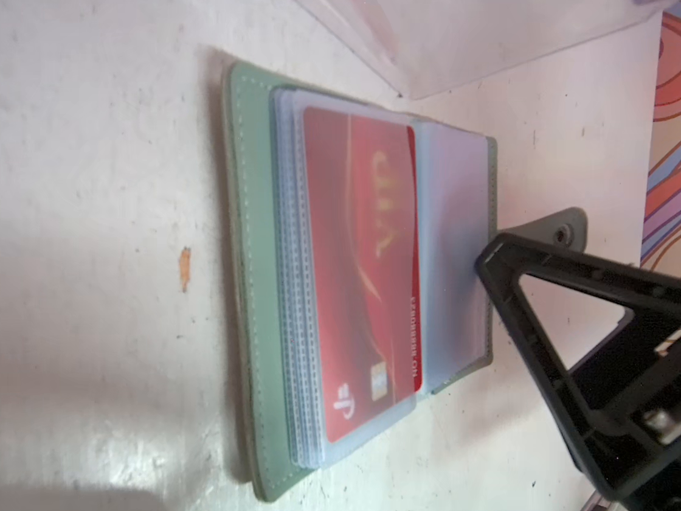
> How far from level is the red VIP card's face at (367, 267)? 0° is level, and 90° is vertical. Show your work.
Normal (right, down, forward): (0.77, -0.03, -0.64)
Up: (0.77, -0.02, -0.64)
Result: 0 degrees
